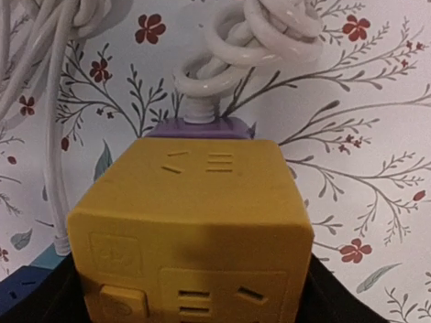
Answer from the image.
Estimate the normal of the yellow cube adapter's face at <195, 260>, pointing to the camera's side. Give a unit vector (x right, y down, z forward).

(-0.04, 0.36, -0.93)

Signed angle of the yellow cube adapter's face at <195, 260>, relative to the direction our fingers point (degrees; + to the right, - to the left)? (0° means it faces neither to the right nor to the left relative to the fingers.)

-7

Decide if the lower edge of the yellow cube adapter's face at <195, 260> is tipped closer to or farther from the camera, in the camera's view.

farther

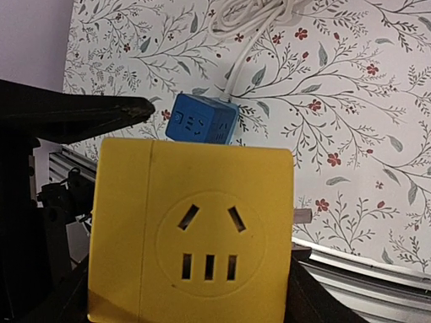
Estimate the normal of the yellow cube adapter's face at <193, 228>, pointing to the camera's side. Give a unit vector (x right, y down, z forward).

(0.14, -0.13, -0.98)

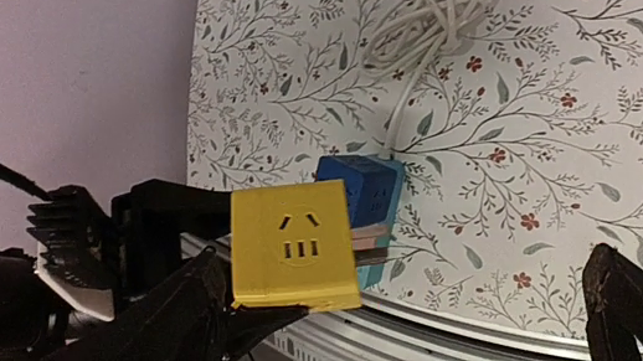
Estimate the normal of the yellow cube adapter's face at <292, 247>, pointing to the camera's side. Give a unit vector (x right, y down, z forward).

(-0.10, -0.41, -0.91)

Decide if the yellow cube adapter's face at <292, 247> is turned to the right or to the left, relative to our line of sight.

left

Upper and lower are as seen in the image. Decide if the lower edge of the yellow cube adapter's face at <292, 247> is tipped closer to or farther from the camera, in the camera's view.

closer

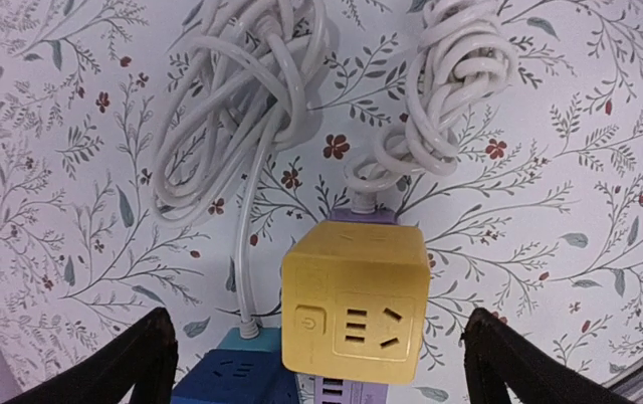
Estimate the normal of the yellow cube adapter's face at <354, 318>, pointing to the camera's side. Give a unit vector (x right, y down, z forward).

(-0.21, 0.15, -0.97)

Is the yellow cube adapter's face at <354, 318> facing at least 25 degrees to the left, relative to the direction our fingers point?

nope

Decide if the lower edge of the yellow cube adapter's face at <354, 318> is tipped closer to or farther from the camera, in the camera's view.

farther

